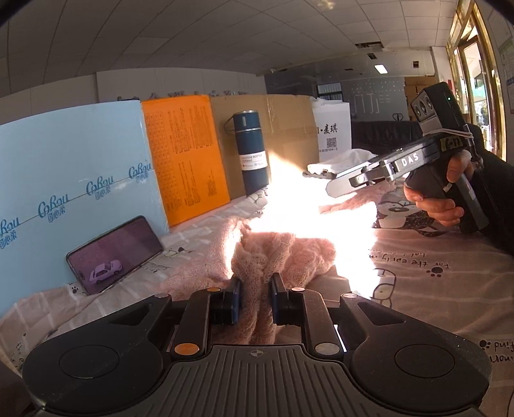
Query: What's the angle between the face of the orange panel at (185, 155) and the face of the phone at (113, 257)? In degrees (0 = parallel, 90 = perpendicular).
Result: 33°
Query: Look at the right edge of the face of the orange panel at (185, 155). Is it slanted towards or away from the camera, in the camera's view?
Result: away
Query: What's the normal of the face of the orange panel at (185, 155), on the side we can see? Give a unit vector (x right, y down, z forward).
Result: [0.67, 0.09, -0.73]
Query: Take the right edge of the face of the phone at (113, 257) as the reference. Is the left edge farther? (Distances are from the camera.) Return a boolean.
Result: false
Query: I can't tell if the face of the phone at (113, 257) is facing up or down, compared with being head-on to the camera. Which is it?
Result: up
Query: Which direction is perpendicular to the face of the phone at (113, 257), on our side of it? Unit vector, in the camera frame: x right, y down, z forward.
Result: [0.71, -0.45, -0.55]
